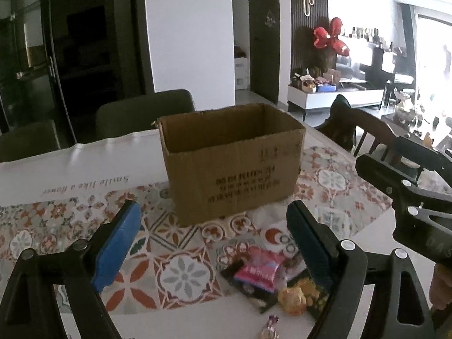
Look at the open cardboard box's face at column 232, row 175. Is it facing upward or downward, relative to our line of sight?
Down
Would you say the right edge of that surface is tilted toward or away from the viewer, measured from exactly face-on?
Away
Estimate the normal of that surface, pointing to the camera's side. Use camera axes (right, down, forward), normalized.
[0.32, 0.58, -0.75]
